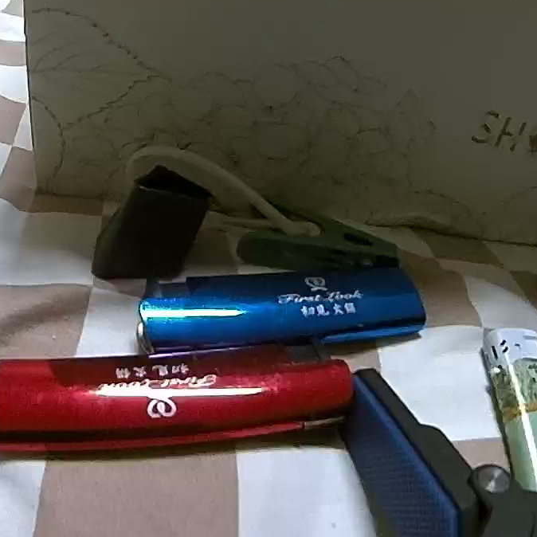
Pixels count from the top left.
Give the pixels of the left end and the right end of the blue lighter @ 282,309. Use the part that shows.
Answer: 138,316 and 425,297
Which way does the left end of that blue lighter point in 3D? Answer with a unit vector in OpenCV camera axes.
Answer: [-0.93, 0.03, -0.36]
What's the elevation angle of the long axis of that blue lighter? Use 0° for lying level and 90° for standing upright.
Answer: 0 deg
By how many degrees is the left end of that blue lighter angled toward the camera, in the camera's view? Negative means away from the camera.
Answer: 25
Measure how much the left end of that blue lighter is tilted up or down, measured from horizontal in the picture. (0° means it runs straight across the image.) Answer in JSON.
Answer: {"direction": "down", "degrees": 4}
